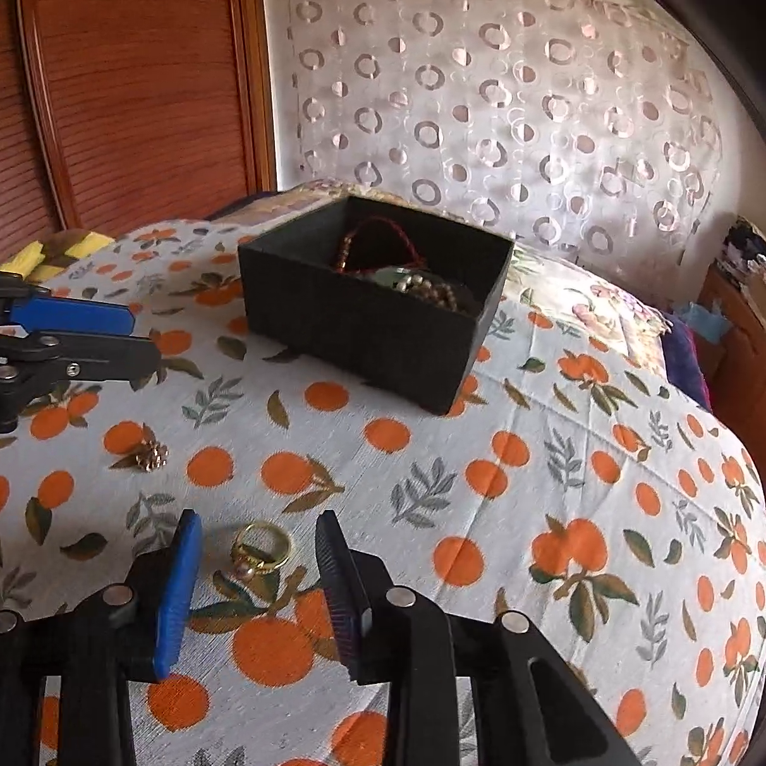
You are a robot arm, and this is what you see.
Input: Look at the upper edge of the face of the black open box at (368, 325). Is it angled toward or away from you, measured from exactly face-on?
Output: toward
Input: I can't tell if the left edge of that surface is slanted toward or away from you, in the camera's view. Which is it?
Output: away
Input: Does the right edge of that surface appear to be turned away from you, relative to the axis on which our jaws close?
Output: no
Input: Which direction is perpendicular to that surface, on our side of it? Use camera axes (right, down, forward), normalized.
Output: (-0.44, 0.56, -0.70)
